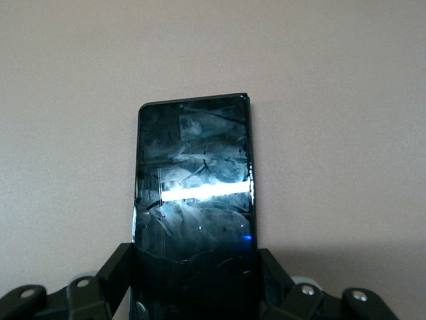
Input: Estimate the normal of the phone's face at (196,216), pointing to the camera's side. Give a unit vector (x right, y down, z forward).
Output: x=-0.13, y=-0.23, z=-0.96
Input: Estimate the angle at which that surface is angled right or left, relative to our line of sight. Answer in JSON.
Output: {"direction": "left", "degrees": 11}
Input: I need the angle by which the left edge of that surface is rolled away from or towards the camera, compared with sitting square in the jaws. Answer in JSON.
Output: {"direction": "away", "degrees": 8}
